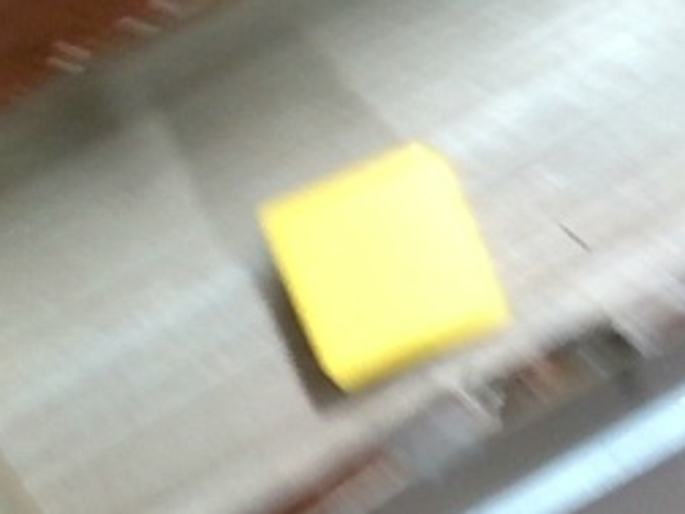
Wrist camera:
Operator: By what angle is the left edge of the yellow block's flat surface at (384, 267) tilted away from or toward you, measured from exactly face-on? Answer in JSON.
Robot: {"direction": "away", "degrees": 2}
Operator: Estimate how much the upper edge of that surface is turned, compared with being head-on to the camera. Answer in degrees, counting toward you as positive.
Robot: -4
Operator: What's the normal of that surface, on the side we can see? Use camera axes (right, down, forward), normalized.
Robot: [-0.08, -0.07, -0.99]
